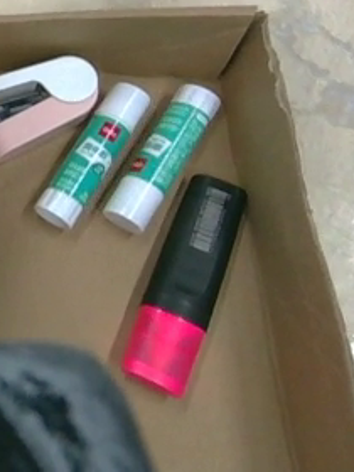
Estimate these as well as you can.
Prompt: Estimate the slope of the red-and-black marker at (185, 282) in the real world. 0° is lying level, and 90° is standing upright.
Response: 0°.

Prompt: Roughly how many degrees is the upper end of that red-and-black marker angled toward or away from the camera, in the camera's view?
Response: Away by 15°.

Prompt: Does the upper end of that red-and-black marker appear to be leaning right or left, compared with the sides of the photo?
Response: Right.

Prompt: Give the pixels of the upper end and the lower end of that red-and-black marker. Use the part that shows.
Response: (221, 180) and (149, 386)

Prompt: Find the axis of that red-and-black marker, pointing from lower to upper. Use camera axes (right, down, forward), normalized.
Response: x=0.32, y=-0.90, z=0.30

